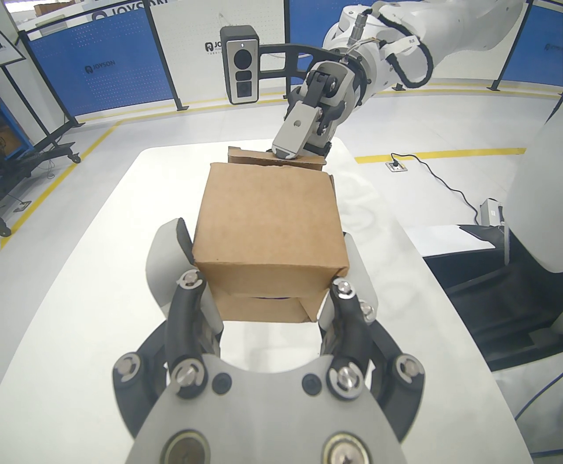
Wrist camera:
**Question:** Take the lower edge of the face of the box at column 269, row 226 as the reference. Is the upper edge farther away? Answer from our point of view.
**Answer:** yes

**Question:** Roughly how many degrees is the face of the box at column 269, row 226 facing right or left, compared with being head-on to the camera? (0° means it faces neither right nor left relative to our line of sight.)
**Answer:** right by 3°

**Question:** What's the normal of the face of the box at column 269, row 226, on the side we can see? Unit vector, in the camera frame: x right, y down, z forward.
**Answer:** [0.08, -0.60, -0.80]

